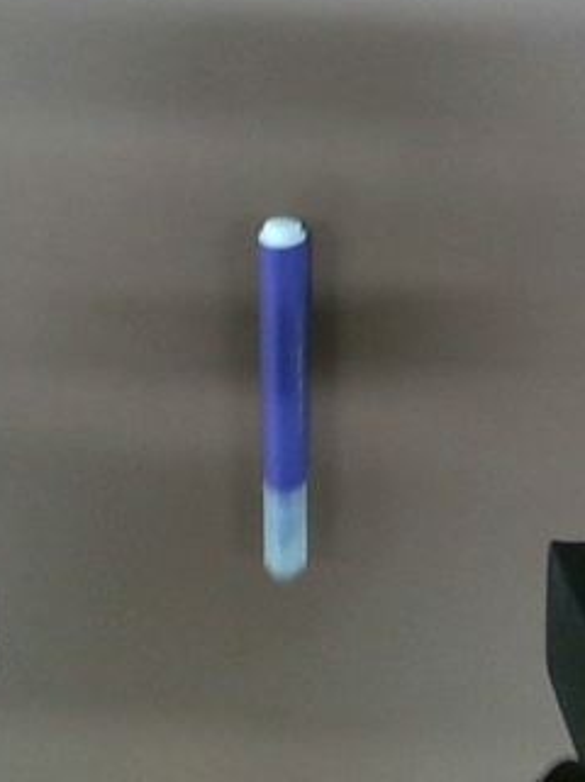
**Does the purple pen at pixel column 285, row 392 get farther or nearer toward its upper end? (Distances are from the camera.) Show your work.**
Ends: upper column 283, row 217; lower column 287, row 578
Axis, lower to upper (right, down, forward): [-0.01, -0.87, -0.49]
Result: Nearer

